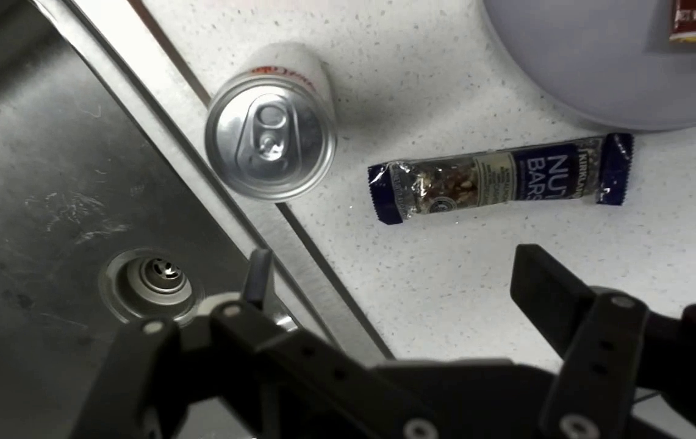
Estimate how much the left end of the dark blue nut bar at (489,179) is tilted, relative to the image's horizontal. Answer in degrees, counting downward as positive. 8
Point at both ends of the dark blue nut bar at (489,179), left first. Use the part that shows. (370,195) and (635,159)
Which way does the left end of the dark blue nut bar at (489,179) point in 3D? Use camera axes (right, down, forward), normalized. x=-0.99, y=0.13, z=0.02
